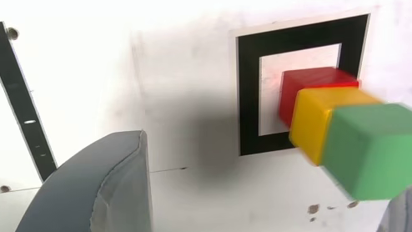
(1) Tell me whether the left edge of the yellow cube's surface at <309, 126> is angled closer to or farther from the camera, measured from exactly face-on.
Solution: farther
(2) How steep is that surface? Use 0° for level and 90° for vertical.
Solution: 89°
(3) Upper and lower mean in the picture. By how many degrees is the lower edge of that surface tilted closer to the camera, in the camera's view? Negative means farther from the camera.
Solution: -3
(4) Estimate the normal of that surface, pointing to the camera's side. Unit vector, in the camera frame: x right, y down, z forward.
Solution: [-0.99, 0.04, -0.16]
